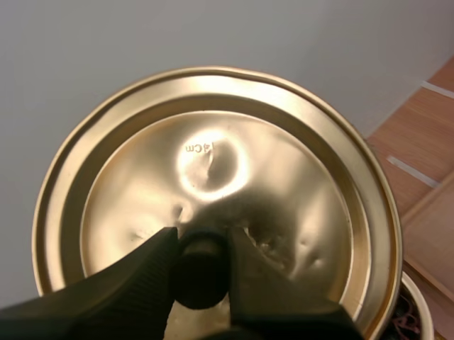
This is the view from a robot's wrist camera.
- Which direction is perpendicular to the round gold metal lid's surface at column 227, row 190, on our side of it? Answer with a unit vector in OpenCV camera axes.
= (-0.03, 0.07, -1.00)
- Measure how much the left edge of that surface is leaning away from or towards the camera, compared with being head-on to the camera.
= 1 degree away
